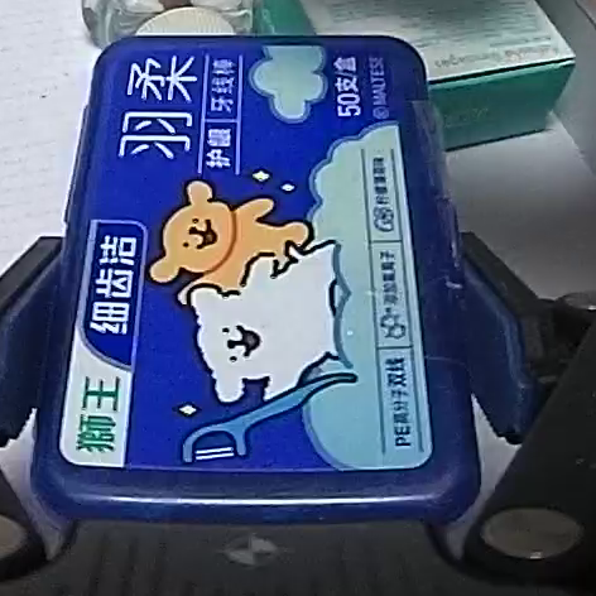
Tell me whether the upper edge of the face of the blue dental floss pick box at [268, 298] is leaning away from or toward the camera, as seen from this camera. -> Away.
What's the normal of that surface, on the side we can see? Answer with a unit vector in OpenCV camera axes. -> (0.01, -0.54, -0.84)
